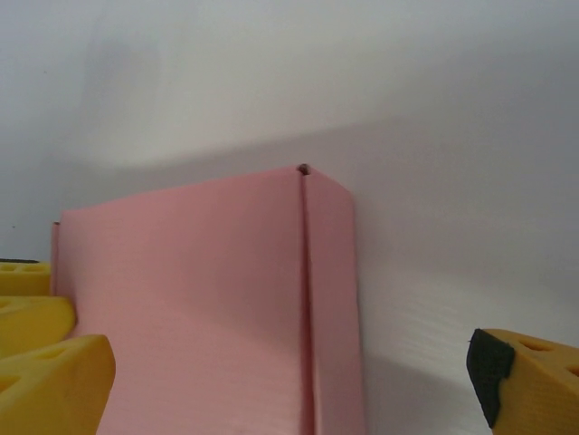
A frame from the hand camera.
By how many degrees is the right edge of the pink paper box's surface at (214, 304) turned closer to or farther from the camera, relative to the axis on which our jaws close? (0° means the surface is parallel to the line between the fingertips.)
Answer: closer to the camera by 29 degrees
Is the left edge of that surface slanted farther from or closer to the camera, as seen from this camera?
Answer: farther from the camera
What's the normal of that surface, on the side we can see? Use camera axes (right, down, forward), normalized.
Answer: (-0.50, -0.07, -0.86)
